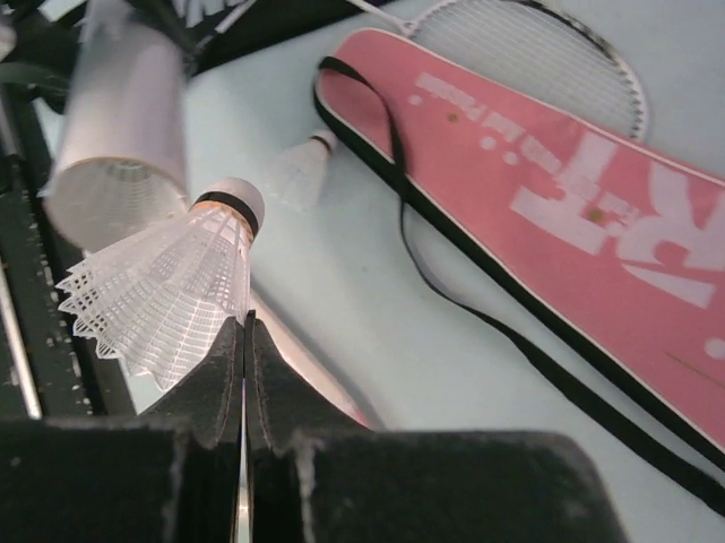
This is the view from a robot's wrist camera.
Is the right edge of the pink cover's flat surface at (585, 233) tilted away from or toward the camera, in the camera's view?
Away.

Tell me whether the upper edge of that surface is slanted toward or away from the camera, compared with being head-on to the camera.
Away.

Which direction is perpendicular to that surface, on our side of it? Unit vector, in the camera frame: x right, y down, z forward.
x=0.09, y=-0.17, z=-0.98

